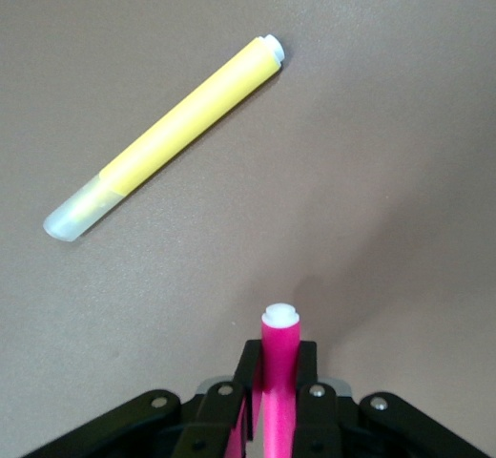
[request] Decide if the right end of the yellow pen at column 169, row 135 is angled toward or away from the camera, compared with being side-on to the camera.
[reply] Toward the camera.
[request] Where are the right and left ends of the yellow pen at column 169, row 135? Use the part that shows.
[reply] column 279, row 42 and column 52, row 236
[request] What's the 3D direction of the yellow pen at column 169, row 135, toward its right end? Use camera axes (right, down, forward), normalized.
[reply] [0.76, -0.60, -0.24]
